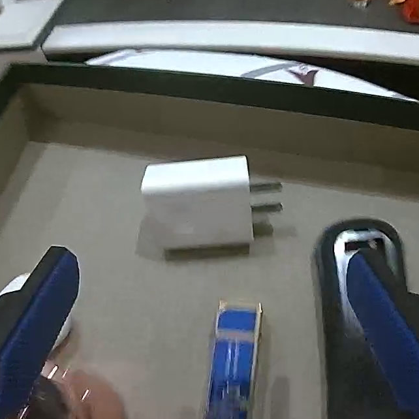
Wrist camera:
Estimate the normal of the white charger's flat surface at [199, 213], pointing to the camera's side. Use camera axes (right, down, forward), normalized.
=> [-0.06, 0.55, -0.83]
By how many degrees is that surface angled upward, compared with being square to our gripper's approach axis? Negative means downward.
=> -10
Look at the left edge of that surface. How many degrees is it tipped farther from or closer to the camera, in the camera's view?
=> 6° farther
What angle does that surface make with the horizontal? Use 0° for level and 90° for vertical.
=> 61°
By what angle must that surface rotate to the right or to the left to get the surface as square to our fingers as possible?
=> turn it 3° right
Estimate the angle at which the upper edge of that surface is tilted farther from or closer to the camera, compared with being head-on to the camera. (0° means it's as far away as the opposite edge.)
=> 34° closer
